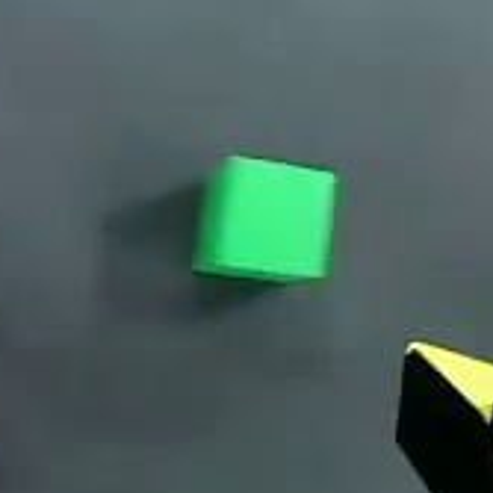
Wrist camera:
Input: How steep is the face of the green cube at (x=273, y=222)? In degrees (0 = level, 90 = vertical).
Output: 1 deg.
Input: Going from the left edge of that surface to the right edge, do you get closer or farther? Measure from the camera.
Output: Farther.
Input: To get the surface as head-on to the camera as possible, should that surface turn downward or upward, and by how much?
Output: Turn it downward by 8 deg.
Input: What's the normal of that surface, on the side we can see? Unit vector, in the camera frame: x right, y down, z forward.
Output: x=0.25, y=-0.10, z=-0.96
